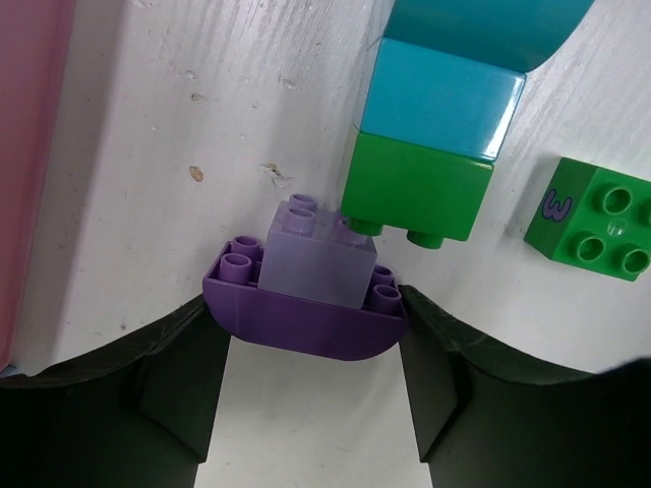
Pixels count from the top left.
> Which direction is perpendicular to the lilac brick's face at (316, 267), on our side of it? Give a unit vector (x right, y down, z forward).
(0.02, 0.31, -0.95)
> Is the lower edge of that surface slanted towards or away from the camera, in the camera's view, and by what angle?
21° away
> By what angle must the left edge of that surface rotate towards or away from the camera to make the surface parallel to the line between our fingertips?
turn it 2° away from the camera
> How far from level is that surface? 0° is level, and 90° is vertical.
3°
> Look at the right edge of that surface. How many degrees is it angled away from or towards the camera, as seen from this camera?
0°
